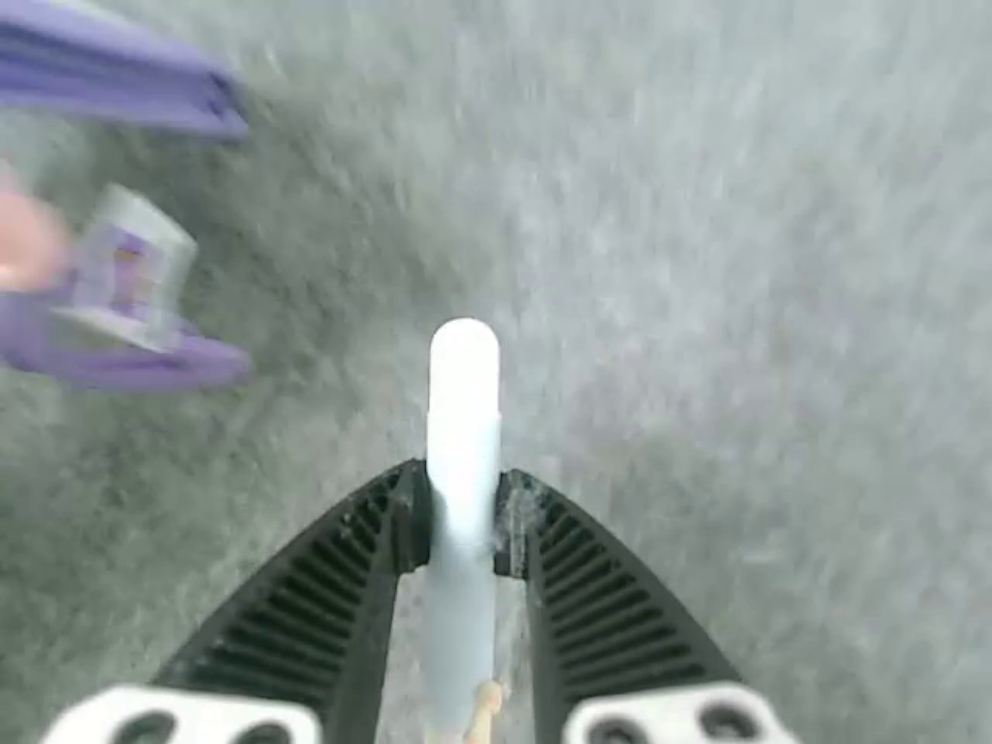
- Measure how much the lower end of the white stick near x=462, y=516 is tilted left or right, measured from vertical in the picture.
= Left by 2°.
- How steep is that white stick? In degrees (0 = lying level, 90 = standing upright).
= 20°.
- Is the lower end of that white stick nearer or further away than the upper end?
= Further away.
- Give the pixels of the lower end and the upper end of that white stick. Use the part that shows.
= x=456, y=740 and x=468, y=319
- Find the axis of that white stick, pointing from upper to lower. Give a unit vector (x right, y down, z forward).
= [-0.03, 0.99, 0.15]
